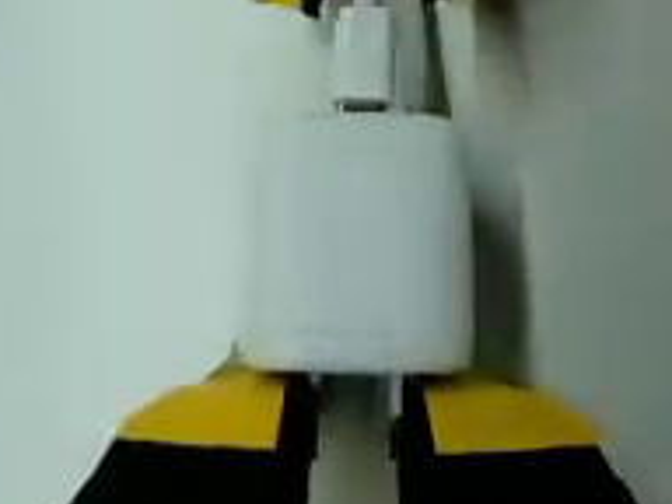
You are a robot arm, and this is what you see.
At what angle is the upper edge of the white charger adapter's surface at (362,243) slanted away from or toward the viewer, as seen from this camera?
8° away.

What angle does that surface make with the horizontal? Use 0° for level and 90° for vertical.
5°.

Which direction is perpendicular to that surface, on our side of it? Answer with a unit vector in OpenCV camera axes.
[-0.01, -0.13, -0.99]

